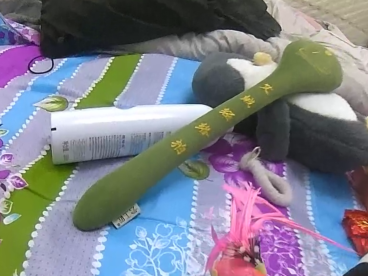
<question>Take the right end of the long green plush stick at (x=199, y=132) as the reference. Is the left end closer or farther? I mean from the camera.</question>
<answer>Closer.</answer>
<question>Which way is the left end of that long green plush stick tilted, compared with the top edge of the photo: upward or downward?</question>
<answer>Down.</answer>
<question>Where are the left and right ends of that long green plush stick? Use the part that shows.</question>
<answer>(x=76, y=226) and (x=332, y=52)</answer>
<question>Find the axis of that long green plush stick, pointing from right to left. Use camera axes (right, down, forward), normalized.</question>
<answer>x=-0.72, y=0.50, z=-0.48</answer>
